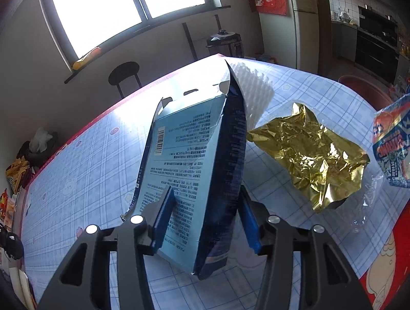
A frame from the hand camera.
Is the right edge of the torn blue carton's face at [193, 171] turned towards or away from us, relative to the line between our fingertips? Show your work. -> Normal (right, down, forward): (-0.69, -0.28, -0.67)
Line between the fingertips: (1.00, 0.01, 0.01)
Result: Towards
